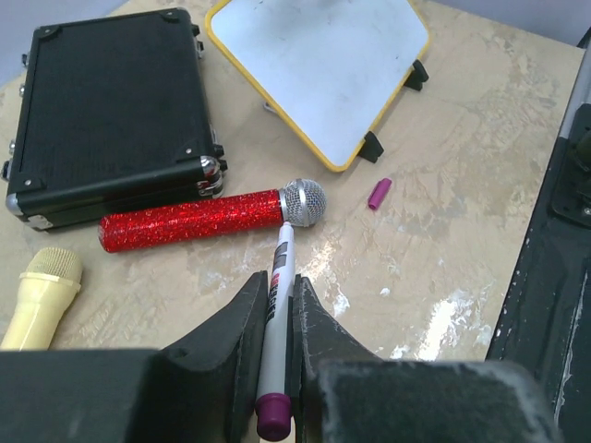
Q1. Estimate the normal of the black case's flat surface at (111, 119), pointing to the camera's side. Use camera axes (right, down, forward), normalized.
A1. x=-0.01, y=-0.49, z=-0.87

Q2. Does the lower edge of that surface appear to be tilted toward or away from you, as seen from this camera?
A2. Toward me.

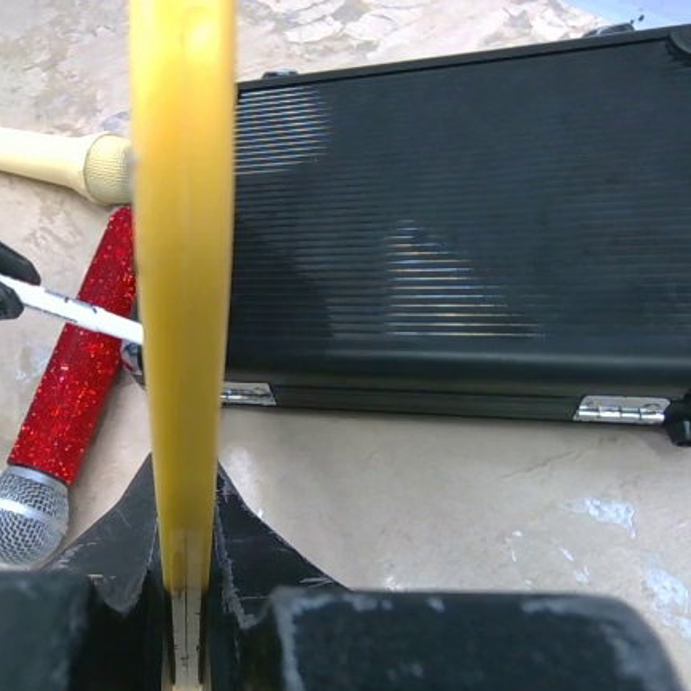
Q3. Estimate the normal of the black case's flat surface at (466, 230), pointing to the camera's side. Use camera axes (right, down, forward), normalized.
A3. x=-0.09, y=-0.50, z=-0.86

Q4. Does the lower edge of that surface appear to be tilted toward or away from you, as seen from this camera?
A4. Toward me.

